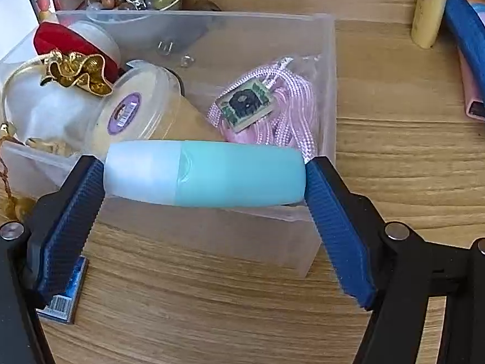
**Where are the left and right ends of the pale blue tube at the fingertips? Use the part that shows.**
(101, 170) and (306, 175)

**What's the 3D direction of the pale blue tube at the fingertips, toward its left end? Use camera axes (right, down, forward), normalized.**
[-1.00, -0.01, -0.09]

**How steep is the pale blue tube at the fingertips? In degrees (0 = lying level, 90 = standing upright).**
6°

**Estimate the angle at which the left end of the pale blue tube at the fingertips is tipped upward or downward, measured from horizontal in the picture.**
2° up

